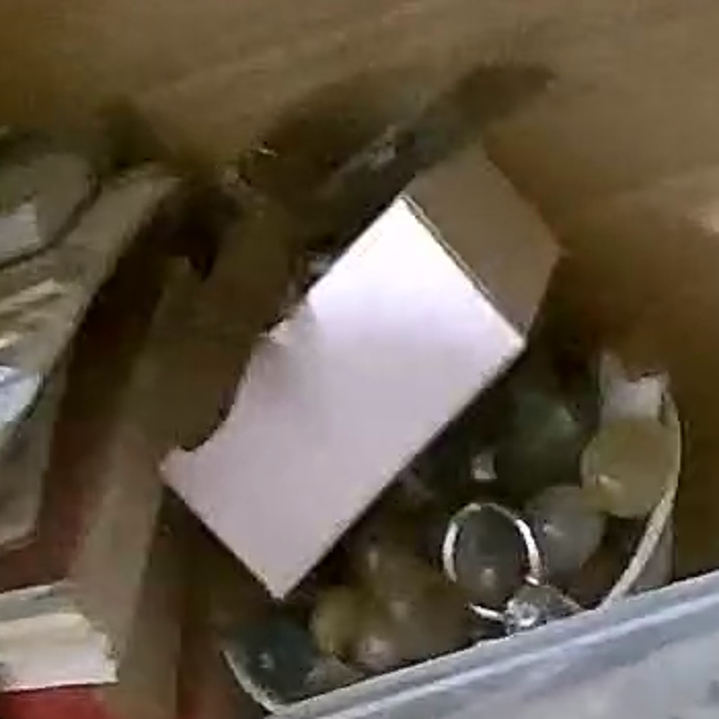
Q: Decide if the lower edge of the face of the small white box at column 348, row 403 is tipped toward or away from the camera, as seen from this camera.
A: Away.
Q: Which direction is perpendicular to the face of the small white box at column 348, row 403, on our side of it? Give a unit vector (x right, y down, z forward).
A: (-0.17, 0.36, -0.92)
